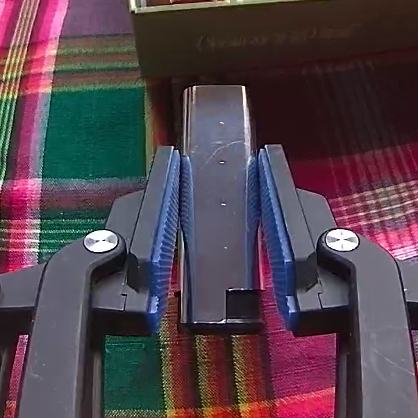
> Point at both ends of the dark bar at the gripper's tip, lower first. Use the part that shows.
(222, 334) and (215, 85)
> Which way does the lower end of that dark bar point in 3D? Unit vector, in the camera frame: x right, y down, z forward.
(0.01, 0.92, -0.40)
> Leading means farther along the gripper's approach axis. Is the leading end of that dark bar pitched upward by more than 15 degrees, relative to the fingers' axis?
yep
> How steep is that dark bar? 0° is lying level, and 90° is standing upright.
5 degrees
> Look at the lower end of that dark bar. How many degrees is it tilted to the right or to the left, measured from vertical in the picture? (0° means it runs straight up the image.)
to the right by 2 degrees
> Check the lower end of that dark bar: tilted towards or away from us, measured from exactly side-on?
towards us
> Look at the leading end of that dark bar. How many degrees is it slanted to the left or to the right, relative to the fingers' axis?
to the left by 1 degree
